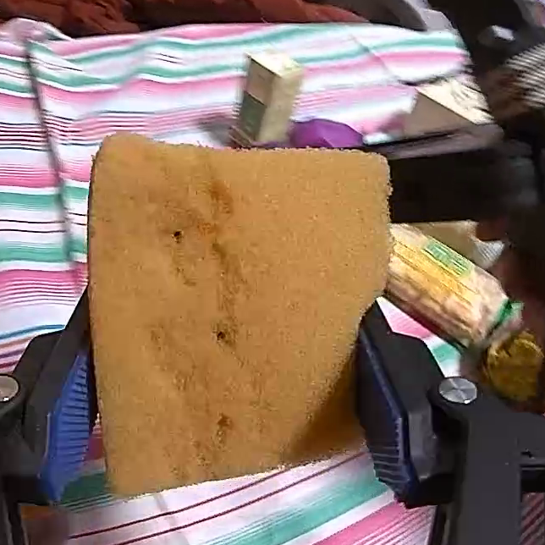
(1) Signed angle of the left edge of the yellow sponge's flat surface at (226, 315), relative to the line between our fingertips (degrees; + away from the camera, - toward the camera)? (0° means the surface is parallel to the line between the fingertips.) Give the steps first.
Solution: Normal (right, down, forward): x=0.21, y=-0.08, z=-0.97
Line between the fingertips: x=0.99, y=-0.01, z=0.10
Result: -7
